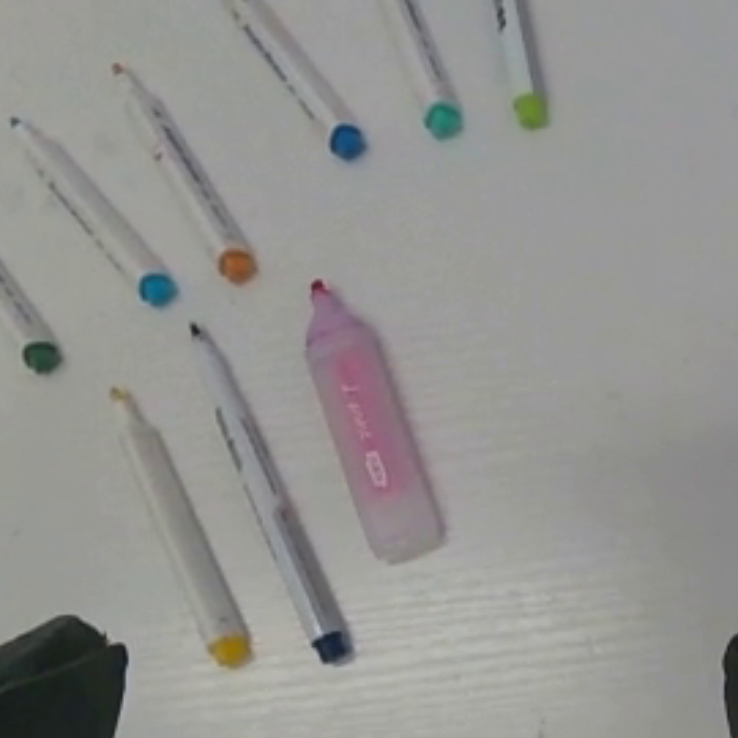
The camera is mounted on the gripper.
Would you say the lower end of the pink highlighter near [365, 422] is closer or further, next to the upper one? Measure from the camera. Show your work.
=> Ends: lower [413, 558]; upper [317, 282]
Axis, upper to lower (right, down, forward): (0.31, 0.88, -0.35)
Result: Closer
